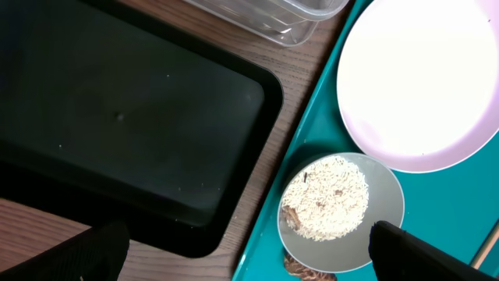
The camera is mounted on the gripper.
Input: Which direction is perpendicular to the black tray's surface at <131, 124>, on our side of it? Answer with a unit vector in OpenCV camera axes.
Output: x=0.08, y=0.20, z=-0.98
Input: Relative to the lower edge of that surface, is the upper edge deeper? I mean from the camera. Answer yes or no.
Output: no
